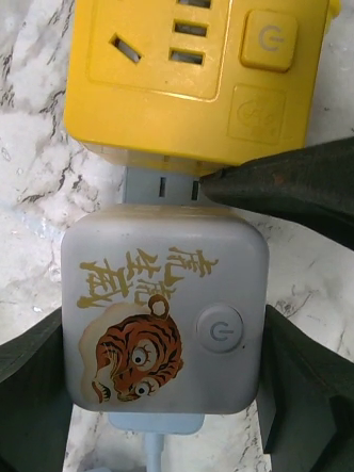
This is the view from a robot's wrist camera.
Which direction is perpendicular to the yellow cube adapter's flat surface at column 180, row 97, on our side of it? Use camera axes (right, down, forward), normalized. x=-0.01, y=0.13, z=-0.99
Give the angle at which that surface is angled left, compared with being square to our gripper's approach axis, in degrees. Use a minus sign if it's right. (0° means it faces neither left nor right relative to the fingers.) -2
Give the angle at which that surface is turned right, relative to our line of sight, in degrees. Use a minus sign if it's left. 0
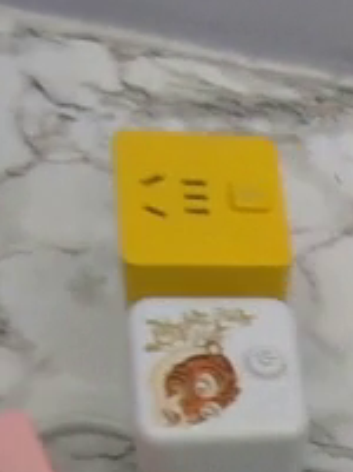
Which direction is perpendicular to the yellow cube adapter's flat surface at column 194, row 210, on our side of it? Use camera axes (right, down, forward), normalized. x=-0.02, y=-0.63, z=-0.78
